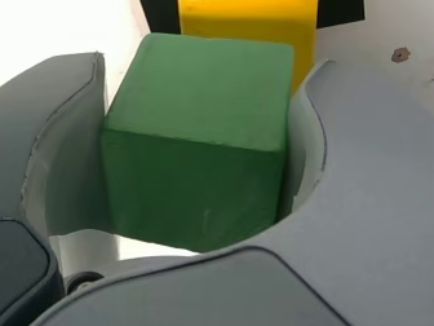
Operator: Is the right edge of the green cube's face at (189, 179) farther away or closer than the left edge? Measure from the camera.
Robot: closer
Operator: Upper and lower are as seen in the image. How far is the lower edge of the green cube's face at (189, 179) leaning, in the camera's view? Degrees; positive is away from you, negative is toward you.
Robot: 37
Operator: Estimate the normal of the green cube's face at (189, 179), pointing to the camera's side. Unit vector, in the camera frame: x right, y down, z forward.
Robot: [-0.13, 0.56, -0.82]
